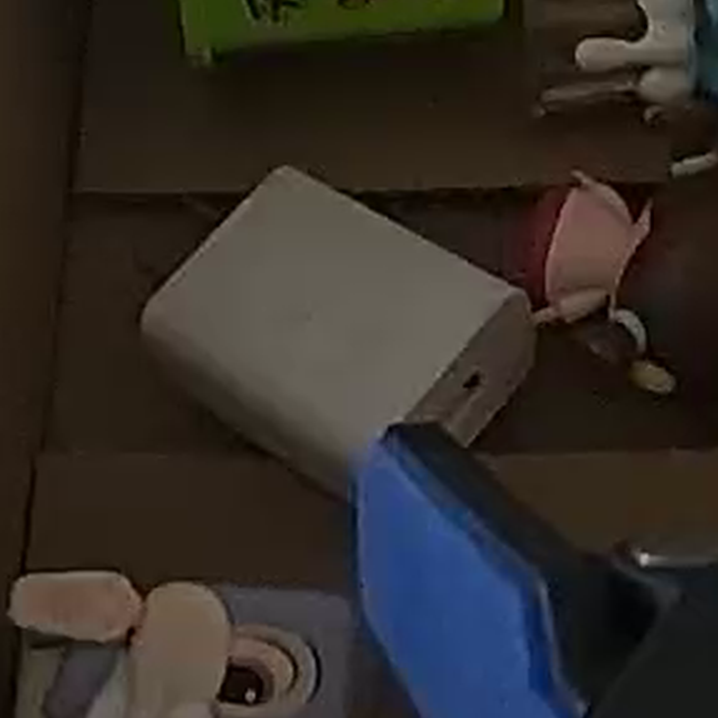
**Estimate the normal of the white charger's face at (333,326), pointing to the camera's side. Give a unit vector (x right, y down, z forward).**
[-0.16, -0.51, -0.85]

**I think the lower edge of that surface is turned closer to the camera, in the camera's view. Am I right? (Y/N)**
Y

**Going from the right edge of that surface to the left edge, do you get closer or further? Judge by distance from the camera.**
further

